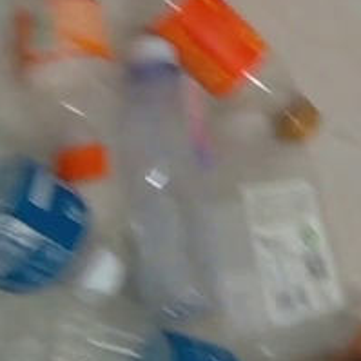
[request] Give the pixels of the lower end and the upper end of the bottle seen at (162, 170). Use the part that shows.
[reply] (175, 317) and (150, 36)
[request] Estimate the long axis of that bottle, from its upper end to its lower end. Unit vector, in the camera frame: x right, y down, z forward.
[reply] [0.12, 0.98, -0.15]
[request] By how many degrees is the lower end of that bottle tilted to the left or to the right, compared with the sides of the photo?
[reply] Right by 5°.
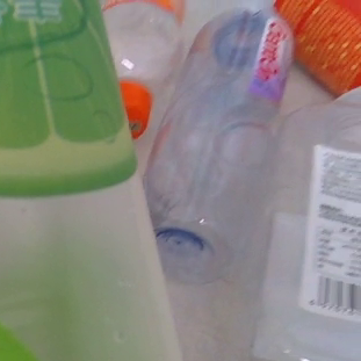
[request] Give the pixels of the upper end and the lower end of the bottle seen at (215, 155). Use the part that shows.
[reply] (253, 3) and (184, 281)
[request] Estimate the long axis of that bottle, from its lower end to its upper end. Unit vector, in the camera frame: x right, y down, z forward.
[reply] [0.17, -0.79, 0.58]
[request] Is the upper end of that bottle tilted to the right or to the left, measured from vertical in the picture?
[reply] Right.
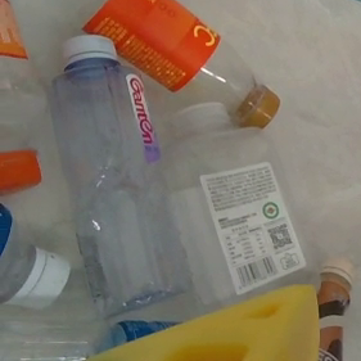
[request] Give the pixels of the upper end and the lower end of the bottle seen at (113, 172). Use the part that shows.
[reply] (86, 35) and (141, 307)
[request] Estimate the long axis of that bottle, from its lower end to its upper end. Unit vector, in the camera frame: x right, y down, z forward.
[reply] [-0.22, -0.97, 0.14]
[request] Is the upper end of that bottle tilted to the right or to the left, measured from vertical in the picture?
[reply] Left.
